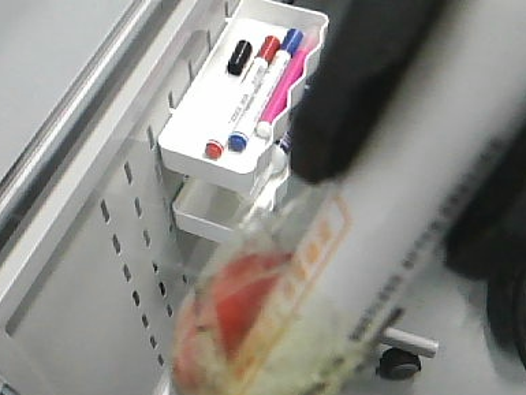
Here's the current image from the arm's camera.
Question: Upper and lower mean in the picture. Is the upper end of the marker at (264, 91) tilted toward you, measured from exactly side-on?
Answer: nope

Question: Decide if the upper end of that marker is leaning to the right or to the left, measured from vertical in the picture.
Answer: right

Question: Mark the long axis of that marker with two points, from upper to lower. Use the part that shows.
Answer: (298, 29) and (232, 149)

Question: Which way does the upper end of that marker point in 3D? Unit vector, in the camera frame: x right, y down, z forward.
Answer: (0.37, -0.73, 0.58)

